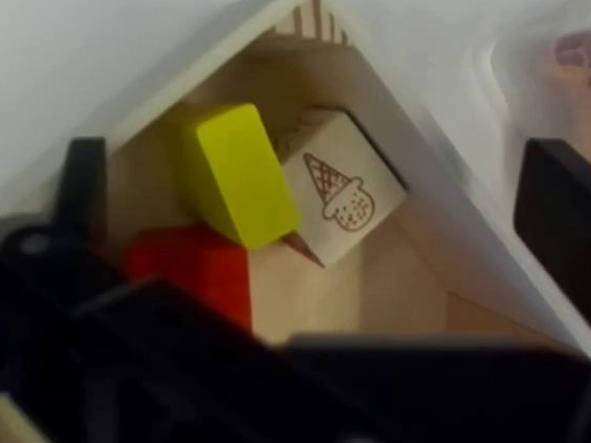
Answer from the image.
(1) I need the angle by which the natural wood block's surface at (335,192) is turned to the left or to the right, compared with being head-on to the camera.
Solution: 20 degrees right
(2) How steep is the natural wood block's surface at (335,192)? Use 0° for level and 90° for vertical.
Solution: 4 degrees
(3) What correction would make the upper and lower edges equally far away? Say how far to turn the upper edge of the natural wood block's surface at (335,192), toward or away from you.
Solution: turn it 3 degrees away from me
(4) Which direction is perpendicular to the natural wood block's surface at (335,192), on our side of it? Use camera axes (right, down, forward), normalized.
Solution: x=0.30, y=0.09, z=-0.95
